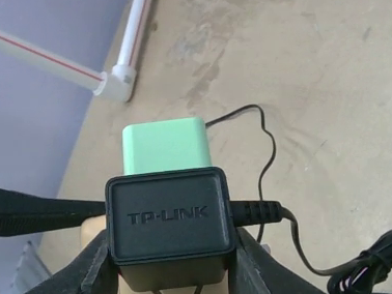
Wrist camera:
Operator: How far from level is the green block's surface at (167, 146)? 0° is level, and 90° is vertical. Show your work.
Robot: Normal (right, down, forward): (0.04, -0.42, -0.91)
Up: (-0.75, -0.29, -0.59)
Result: 51°
